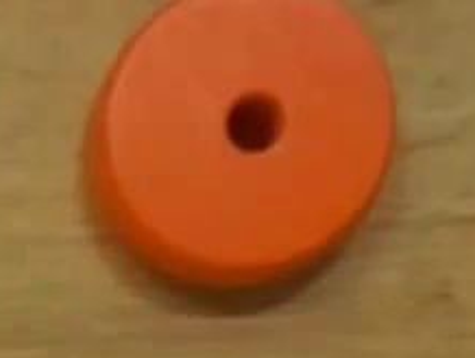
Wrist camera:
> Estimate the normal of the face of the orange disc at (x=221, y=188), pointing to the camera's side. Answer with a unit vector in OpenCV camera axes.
[0.22, -0.26, -0.94]
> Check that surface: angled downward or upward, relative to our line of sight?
upward
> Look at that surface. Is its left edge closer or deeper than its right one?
closer
